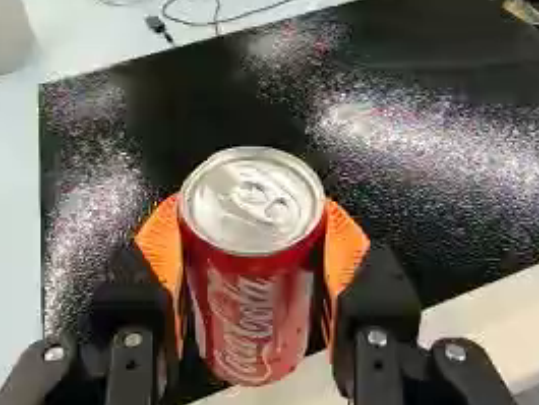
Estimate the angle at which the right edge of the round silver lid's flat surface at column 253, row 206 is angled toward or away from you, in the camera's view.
Toward me by 2 degrees

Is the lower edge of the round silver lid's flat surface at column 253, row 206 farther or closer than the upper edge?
Closer

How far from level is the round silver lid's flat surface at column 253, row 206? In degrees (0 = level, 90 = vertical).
5 degrees

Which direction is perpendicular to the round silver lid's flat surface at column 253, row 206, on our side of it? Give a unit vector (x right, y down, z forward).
(0.00, -0.62, -0.78)

